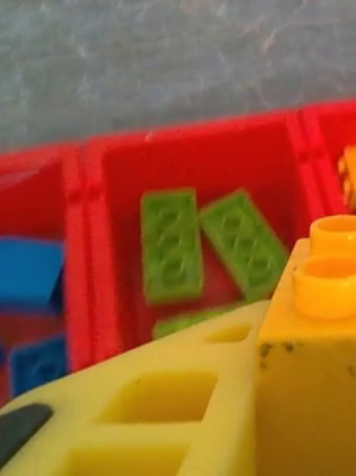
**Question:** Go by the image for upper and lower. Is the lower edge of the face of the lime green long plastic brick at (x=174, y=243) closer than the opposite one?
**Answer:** Yes.

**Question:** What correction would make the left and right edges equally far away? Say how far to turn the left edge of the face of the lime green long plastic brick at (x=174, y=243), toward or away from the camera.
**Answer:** Turn it toward the camera by 3 degrees.

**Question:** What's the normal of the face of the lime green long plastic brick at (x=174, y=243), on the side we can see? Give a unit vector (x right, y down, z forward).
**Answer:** [-0.05, -0.38, -0.92]

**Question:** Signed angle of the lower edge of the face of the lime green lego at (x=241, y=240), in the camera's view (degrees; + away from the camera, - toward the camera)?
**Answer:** -20

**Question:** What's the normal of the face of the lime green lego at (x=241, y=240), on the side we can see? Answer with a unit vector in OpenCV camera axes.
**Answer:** [-0.16, -0.34, -0.93]

